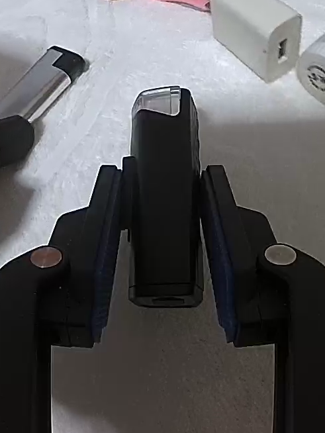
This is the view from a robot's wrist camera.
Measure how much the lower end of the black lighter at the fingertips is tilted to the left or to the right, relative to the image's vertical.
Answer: 1 degree right
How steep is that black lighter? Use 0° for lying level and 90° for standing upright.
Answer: 8 degrees
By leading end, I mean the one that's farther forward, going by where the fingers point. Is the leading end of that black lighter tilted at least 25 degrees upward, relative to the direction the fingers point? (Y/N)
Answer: Y
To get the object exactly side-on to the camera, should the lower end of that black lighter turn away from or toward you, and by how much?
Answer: turn it 18 degrees away from me
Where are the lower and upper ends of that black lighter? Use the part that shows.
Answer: (168, 308) and (163, 86)
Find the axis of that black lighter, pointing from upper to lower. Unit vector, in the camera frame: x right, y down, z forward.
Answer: [0.02, 0.97, -0.24]
